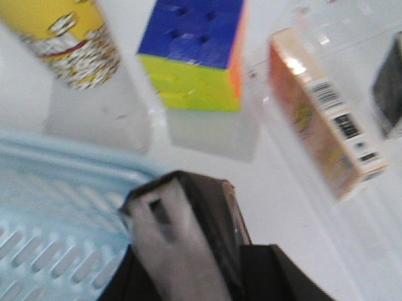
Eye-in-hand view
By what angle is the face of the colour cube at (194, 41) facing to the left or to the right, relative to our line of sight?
To the left by 4 degrees
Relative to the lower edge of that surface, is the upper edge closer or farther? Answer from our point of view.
Farther
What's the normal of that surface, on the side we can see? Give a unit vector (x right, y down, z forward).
(-0.04, -0.43, -0.90)
